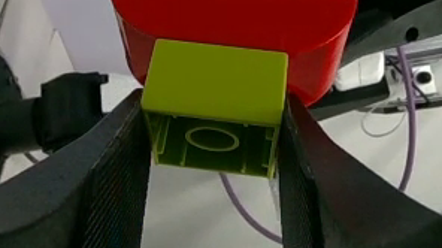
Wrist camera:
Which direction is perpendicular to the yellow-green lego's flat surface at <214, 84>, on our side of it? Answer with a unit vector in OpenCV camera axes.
x=-0.01, y=-0.40, z=-0.92
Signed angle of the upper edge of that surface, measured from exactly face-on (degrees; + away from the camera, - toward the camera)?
27
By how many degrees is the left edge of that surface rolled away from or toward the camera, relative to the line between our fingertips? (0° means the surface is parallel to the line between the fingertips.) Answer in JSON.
{"direction": "toward", "degrees": 1}
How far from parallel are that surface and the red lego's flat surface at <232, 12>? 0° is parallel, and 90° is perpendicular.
3 degrees.
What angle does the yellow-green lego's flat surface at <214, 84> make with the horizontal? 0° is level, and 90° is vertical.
82 degrees.
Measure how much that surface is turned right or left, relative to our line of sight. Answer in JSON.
{"direction": "left", "degrees": 1}
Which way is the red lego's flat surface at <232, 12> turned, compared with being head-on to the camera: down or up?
Up.
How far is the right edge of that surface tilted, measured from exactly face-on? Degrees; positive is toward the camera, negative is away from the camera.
-2
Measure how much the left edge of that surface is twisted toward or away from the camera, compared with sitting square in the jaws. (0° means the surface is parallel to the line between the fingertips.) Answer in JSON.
{"direction": "toward", "degrees": 2}
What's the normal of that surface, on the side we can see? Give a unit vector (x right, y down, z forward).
x=0.01, y=-0.35, z=-0.94
